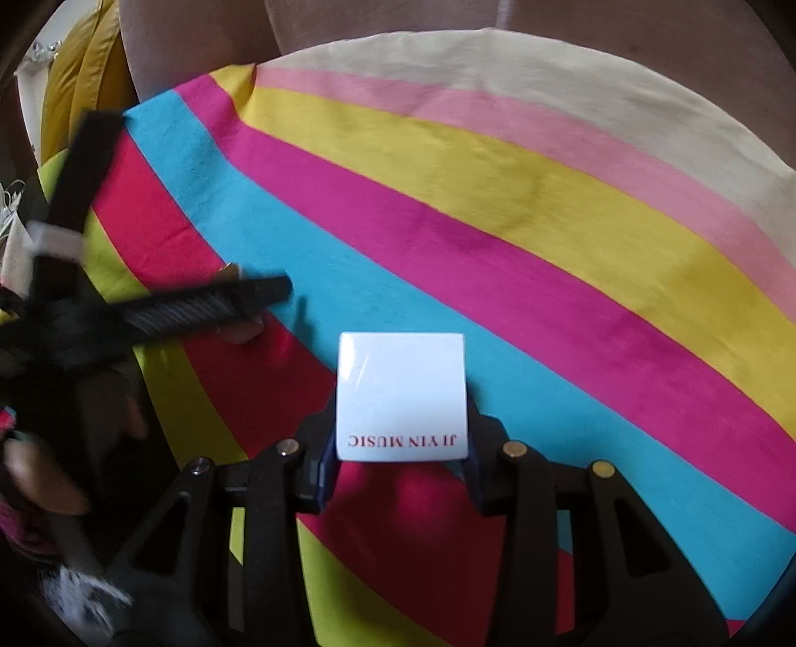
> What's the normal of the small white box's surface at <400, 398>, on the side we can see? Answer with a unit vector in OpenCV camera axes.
[-0.01, -0.32, -0.95]
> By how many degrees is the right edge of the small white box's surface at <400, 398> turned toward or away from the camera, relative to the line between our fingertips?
0°
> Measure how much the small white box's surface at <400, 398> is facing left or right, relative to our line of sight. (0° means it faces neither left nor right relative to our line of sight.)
0°
